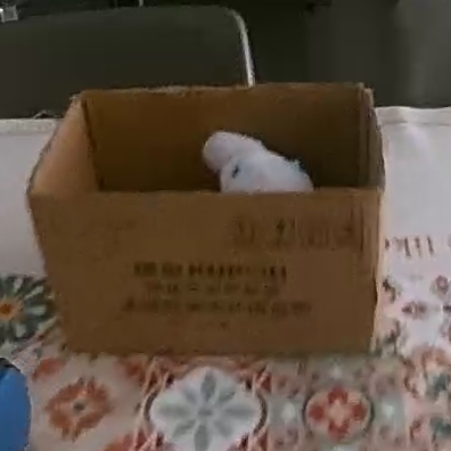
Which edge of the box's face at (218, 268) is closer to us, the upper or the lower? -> Upper
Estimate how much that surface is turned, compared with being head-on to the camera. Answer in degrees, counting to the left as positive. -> 9
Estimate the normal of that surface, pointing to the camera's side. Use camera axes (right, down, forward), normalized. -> [-0.11, 0.61, -0.78]
